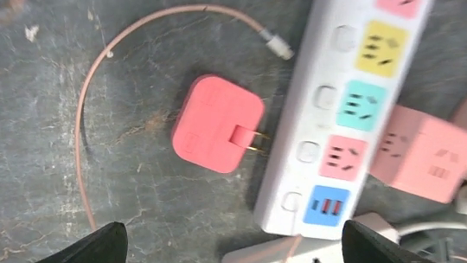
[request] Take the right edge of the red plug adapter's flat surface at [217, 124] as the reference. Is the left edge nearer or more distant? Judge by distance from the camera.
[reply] Nearer
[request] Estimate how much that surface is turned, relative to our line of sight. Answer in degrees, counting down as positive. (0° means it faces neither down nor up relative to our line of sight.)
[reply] 13
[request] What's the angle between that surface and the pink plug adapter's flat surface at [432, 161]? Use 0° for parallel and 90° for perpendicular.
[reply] 2°
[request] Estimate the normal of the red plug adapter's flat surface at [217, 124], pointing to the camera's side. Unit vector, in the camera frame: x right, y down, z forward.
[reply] x=0.25, y=0.24, z=-0.94
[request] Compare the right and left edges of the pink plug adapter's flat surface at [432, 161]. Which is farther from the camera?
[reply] The right edge
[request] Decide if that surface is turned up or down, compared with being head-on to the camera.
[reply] Down
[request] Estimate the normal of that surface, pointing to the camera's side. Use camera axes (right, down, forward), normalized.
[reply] x=0.22, y=0.25, z=-0.94
